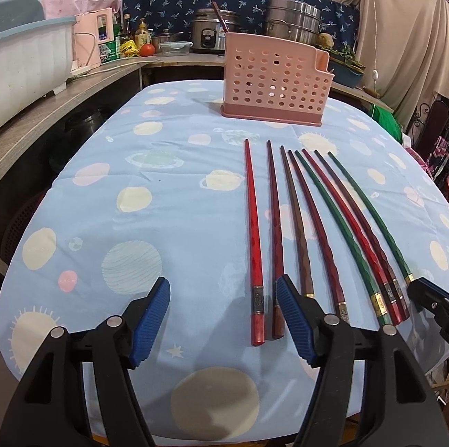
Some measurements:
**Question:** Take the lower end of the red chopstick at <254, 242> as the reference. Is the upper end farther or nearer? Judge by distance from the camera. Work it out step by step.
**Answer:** Ends: upper <246, 139>; lower <258, 345>
Axis, lower to upper (right, down, forward): (0.04, -0.77, 0.63)
Result: Farther

